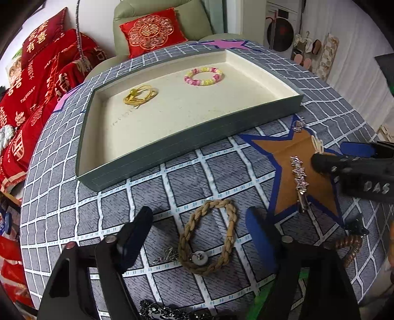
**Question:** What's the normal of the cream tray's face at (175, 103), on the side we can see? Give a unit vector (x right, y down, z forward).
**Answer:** [-0.07, -0.54, -0.84]

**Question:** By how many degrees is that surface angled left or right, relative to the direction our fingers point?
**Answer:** Left by 6 deg

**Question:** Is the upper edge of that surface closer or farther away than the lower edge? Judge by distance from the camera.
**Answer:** Farther away

